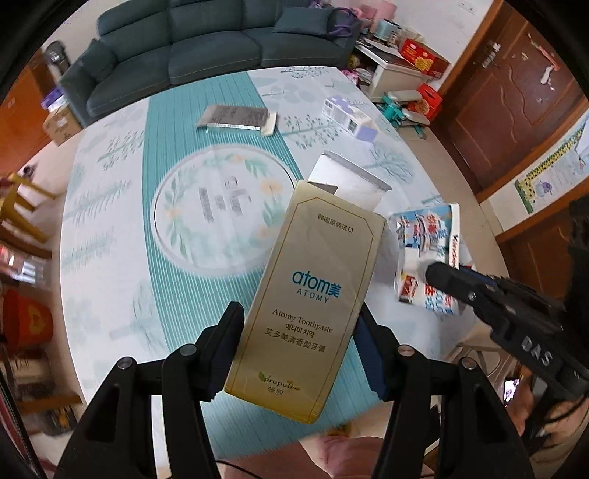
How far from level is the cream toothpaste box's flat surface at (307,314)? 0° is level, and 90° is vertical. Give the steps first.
Normal (right, down, forward): x=0.13, y=-0.17, z=-0.98
Up: x=0.14, y=-0.36, z=-0.92
Result: 12 degrees
